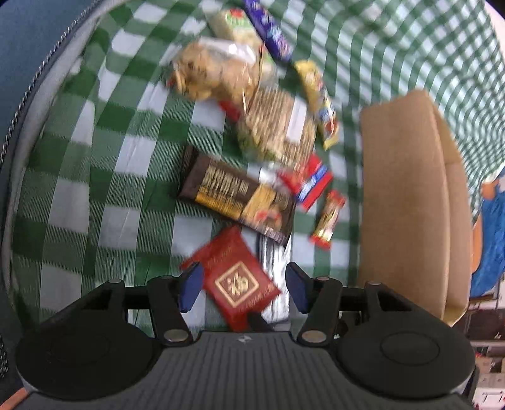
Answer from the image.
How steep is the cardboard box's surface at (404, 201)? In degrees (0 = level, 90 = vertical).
90°

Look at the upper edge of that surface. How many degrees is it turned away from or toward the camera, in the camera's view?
Away from the camera by 16°

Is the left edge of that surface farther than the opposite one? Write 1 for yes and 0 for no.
1

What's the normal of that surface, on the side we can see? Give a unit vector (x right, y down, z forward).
(-0.85, -0.24, -0.47)

